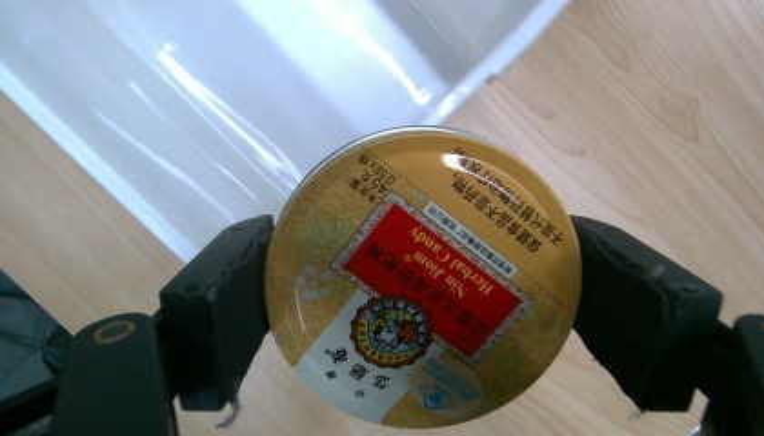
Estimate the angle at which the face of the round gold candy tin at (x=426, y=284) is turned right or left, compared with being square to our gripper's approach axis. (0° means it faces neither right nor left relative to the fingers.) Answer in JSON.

{"direction": "right", "degrees": 1}

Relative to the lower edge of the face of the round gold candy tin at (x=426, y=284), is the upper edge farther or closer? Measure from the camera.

closer

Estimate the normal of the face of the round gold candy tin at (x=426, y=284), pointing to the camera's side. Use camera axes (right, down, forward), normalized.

[0.02, 0.19, -0.98]

